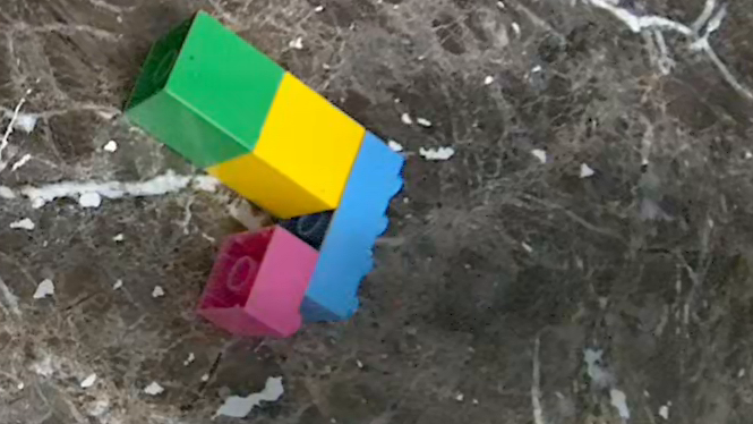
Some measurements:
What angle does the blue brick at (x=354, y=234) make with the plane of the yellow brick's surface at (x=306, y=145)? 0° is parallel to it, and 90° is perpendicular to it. 2°
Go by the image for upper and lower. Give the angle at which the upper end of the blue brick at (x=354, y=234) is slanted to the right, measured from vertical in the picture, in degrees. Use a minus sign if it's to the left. 20
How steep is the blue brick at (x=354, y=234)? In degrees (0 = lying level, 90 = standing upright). 1°
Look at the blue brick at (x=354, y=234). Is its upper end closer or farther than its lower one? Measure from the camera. Farther
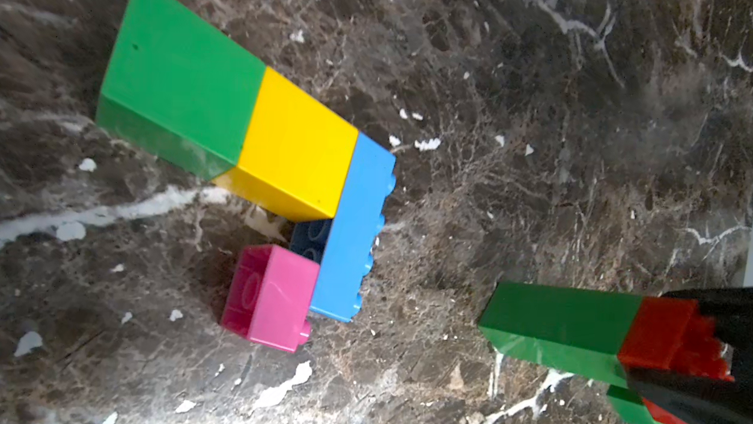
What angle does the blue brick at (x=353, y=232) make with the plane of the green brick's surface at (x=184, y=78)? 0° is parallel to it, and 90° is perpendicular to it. 1°
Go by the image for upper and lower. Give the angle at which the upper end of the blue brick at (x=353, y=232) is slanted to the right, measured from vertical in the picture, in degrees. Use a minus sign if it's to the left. 15
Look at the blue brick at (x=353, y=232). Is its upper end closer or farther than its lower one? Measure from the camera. Farther
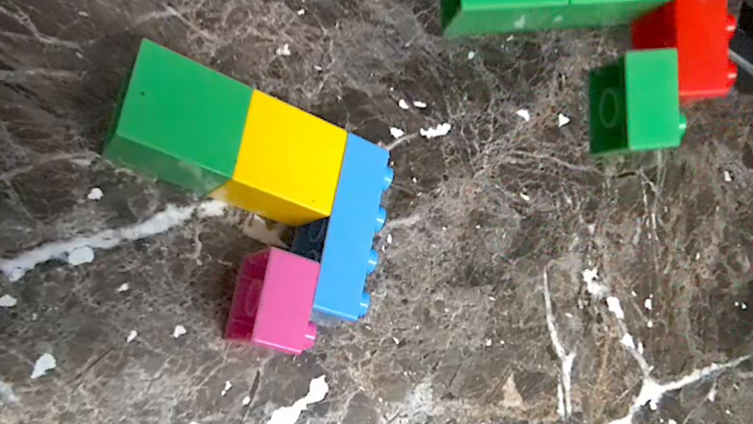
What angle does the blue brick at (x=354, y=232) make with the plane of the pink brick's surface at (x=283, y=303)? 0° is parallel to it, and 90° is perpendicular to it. 0°
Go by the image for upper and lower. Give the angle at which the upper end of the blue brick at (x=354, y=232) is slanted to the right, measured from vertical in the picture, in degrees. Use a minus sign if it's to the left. 11
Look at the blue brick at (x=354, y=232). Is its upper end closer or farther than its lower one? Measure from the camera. Farther
